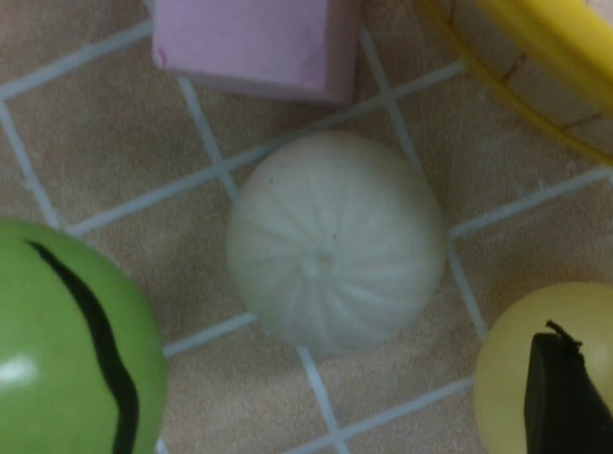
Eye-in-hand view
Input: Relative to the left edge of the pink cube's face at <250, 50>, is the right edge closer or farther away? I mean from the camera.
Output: Closer
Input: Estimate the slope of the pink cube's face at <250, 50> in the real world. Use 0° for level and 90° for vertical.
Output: 2 deg
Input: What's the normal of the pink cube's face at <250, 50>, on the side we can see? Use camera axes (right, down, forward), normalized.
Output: [-0.22, 0.10, -0.97]
